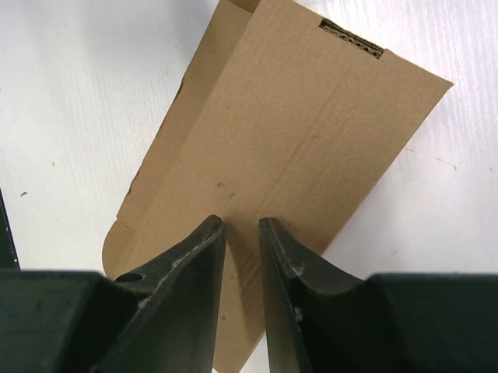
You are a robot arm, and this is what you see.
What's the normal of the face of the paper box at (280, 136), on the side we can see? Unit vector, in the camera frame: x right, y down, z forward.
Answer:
[-0.28, 0.17, -0.94]
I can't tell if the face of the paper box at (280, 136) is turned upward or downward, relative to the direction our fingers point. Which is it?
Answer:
Upward
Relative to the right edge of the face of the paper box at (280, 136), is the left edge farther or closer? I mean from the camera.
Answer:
Farther
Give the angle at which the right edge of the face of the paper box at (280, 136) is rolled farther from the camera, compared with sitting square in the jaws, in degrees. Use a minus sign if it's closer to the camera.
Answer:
-17
